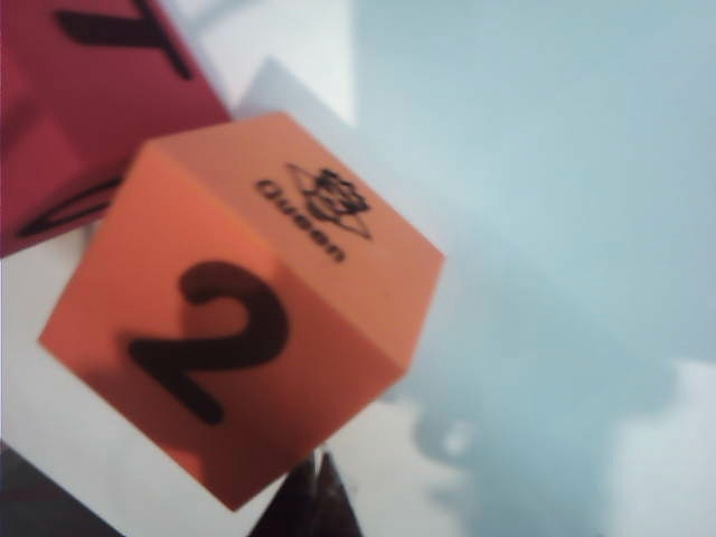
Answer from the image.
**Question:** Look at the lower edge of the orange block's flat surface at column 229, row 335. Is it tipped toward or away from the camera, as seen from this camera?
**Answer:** Away

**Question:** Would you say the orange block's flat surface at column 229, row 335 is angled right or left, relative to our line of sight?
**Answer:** Left

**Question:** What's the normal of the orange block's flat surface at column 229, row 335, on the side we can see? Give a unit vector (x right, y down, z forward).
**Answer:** [-0.25, 0.36, -0.90]

